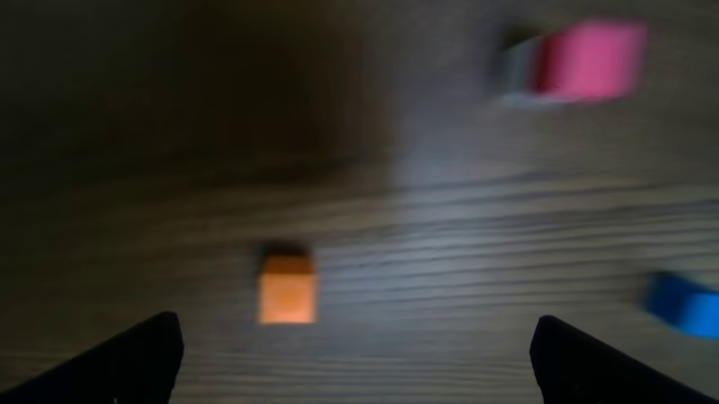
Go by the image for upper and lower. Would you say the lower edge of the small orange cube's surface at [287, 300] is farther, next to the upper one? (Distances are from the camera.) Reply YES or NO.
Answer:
YES
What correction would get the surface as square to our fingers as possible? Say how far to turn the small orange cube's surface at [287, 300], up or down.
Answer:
turn it 20 degrees down
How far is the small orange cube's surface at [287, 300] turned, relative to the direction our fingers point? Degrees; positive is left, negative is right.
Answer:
-10
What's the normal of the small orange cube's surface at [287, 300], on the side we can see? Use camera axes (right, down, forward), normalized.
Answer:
x=0.12, y=0.11, z=-0.99
